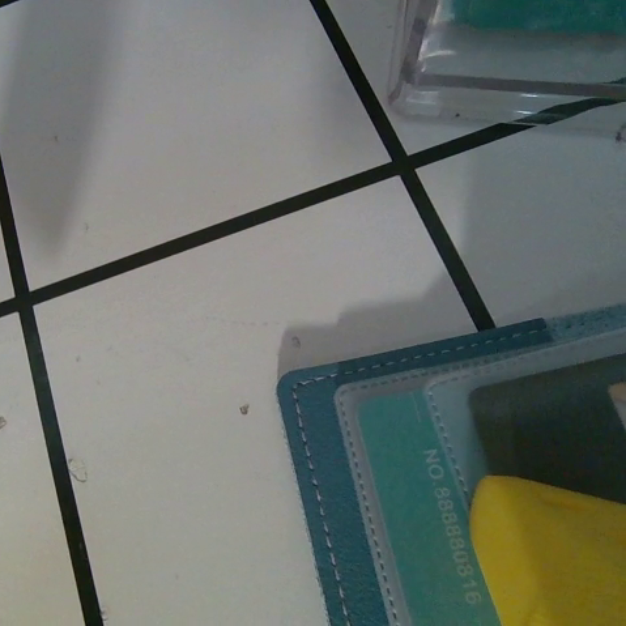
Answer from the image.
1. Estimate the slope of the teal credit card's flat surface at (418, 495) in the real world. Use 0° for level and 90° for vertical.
5 degrees
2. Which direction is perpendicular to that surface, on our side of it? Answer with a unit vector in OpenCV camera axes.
x=-0.03, y=-0.25, z=-0.97
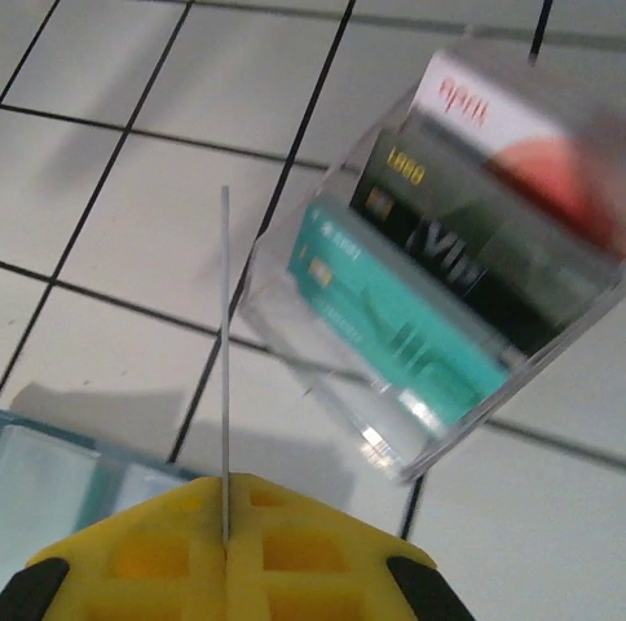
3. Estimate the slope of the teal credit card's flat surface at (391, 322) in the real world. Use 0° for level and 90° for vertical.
66 degrees
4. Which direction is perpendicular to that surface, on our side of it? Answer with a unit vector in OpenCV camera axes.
x=-0.69, y=0.45, z=-0.57
